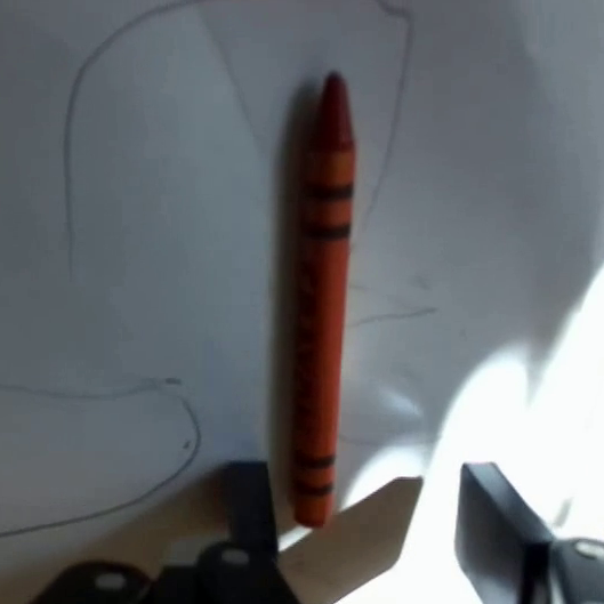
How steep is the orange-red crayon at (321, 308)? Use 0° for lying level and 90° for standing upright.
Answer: 0 deg
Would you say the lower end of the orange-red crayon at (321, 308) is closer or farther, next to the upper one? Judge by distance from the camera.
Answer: farther
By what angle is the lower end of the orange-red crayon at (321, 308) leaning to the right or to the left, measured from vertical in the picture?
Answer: to the left by 3 deg
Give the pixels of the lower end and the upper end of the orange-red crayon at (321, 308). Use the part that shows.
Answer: (309, 526) and (334, 73)
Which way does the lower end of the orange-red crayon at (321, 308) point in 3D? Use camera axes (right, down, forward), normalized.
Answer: x=-0.03, y=0.93, z=0.36
